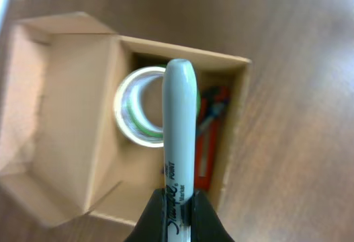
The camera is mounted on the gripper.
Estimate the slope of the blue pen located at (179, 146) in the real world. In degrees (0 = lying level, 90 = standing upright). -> 14°
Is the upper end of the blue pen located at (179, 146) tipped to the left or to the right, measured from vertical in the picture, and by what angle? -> Right by 1°
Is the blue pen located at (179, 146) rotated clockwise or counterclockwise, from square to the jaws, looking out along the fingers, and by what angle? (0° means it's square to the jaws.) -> 0°
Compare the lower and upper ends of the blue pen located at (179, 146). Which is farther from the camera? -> Lower
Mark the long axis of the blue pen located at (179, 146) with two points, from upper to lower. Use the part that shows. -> (180, 59) and (178, 241)
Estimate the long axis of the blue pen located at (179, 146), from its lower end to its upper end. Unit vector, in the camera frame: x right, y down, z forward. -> x=0.01, y=-0.95, z=-0.30
